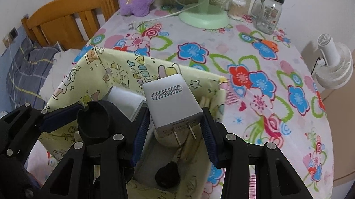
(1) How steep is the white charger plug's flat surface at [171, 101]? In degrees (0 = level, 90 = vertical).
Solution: 2°.
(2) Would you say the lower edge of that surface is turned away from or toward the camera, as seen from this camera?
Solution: Toward the camera.
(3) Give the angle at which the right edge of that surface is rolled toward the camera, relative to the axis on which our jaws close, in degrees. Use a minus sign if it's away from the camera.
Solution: 1
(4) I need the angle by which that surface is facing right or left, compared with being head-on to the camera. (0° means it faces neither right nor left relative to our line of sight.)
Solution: 2° left.
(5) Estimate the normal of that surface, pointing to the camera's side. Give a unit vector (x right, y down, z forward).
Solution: [0.00, -0.52, -0.85]
